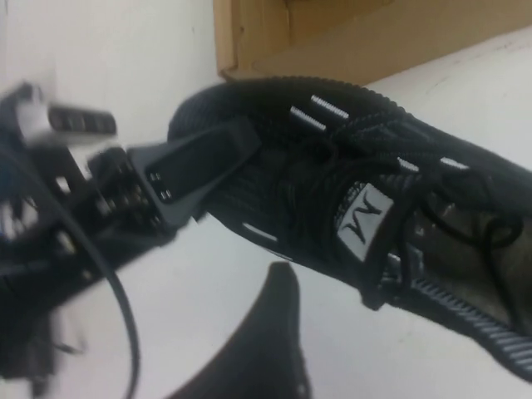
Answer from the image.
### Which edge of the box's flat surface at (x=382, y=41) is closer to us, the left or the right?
left

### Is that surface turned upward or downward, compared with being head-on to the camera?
down

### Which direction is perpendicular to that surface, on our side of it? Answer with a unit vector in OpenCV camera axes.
(0.10, 0.98, -0.19)

